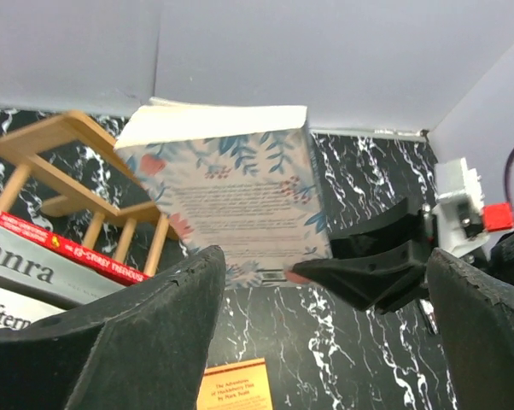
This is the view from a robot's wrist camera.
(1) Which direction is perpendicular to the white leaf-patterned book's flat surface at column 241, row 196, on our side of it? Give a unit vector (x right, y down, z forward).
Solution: [-0.15, 0.75, -0.64]
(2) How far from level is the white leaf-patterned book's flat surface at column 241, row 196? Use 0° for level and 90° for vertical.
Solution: 85 degrees
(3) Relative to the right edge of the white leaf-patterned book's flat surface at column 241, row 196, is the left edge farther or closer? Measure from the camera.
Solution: farther
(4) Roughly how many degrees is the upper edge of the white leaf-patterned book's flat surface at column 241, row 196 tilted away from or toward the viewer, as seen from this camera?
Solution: 49 degrees toward the viewer
